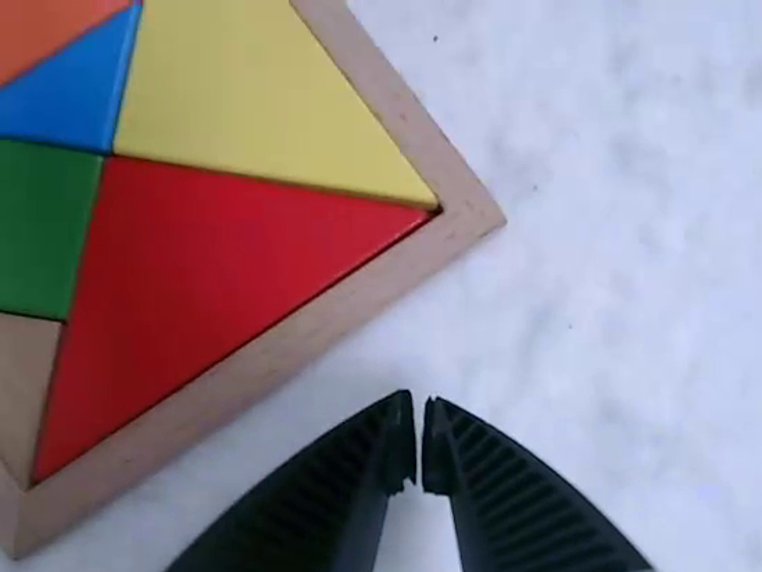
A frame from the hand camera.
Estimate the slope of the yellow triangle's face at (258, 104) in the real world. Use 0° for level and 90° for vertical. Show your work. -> Normal (right, down, forward): (-0.09, -0.17, -0.98)
Up: (-0.11, -0.15, -0.98)
Result: 1 degree
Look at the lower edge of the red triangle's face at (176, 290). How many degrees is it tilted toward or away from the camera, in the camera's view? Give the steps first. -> Normal (right, down, forward): (-0.09, -0.13, -0.99)
Result: 7 degrees toward the camera
